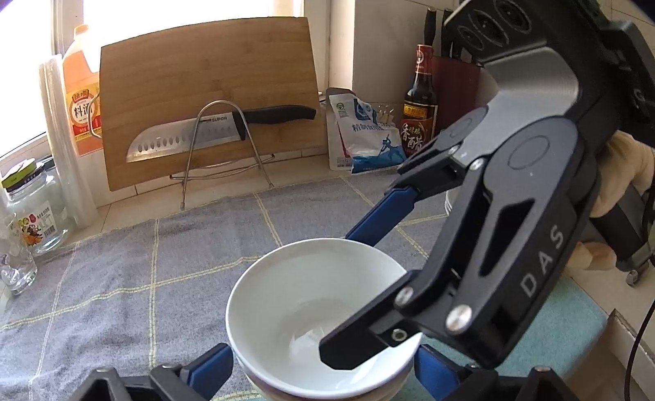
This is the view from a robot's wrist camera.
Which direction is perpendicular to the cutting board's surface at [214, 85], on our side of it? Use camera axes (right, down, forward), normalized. (0.39, 0.05, -0.92)
